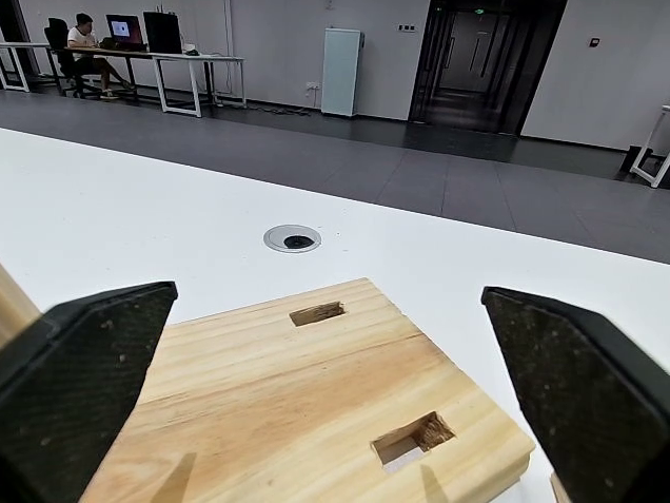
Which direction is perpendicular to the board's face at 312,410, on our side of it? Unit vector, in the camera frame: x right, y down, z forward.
(0.06, -0.85, -0.52)

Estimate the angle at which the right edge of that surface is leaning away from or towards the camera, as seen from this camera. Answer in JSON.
{"direction": "away", "degrees": 1}

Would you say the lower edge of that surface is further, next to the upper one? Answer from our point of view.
No

